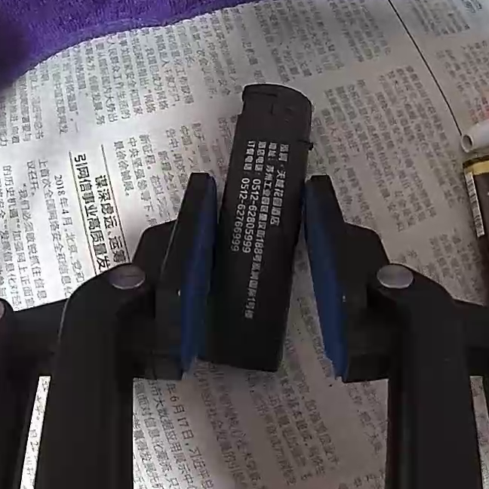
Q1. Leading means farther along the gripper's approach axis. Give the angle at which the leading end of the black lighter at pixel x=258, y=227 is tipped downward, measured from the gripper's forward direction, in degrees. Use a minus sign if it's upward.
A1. -43

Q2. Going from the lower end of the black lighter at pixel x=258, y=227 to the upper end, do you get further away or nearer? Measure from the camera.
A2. Further away.

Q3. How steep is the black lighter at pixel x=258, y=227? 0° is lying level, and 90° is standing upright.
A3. 1°.

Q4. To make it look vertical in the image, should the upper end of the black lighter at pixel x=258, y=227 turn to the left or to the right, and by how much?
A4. Turn it 7° to the left.

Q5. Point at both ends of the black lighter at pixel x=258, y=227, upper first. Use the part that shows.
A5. x=274, y=85 and x=241, y=368

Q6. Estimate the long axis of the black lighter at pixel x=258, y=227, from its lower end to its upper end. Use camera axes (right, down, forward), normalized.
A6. (0.12, -0.98, 0.17)

